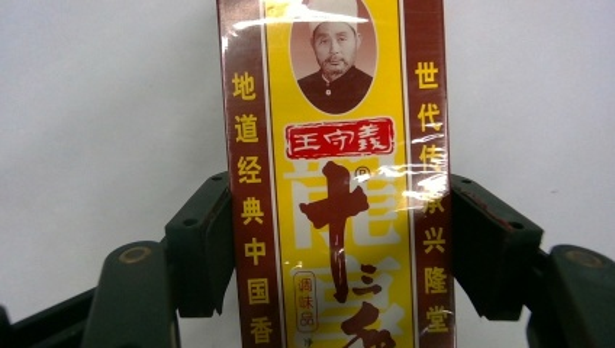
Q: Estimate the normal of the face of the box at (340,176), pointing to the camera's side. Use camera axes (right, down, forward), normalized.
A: x=-0.01, y=0.05, z=-1.00
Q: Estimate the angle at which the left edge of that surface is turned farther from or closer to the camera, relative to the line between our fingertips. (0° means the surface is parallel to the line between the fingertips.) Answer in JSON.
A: {"direction": "none", "degrees": 0}
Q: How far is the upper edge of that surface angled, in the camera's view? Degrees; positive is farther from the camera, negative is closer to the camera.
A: -3
